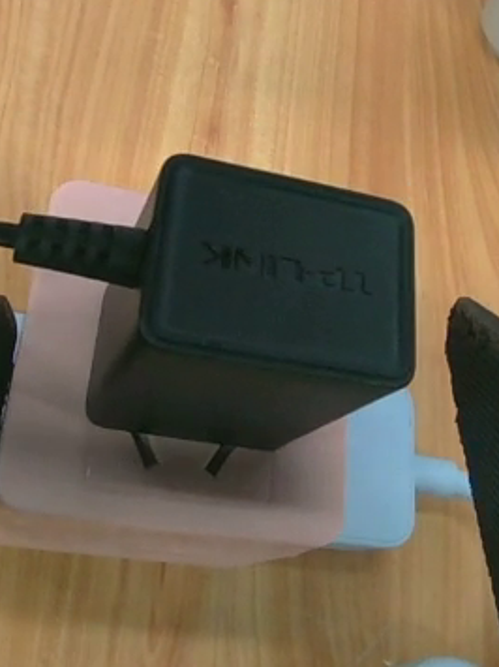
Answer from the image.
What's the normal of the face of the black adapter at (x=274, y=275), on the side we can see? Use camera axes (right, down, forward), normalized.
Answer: [0.26, -0.29, -0.92]
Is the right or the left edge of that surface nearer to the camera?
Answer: the left edge
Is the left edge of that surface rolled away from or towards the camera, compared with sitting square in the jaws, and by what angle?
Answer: towards the camera by 16 deg
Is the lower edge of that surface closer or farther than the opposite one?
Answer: closer
